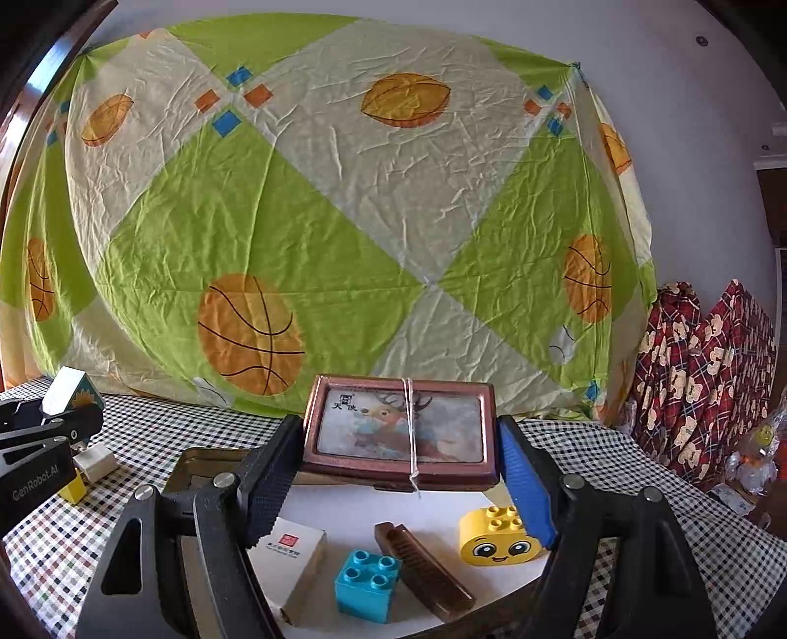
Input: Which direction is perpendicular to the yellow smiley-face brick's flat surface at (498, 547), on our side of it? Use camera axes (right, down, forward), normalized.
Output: [-0.17, 0.05, -0.99]
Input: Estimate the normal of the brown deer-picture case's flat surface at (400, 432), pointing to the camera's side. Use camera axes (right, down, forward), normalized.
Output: [-0.03, -0.69, -0.72]
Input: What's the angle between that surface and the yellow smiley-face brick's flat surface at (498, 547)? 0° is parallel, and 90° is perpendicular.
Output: 47°.
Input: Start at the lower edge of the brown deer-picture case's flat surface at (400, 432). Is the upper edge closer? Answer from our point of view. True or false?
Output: False.
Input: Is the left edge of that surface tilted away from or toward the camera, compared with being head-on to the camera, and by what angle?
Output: 1° away.
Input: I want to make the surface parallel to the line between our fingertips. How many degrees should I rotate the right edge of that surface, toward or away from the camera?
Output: Turn it 1° away from the camera.
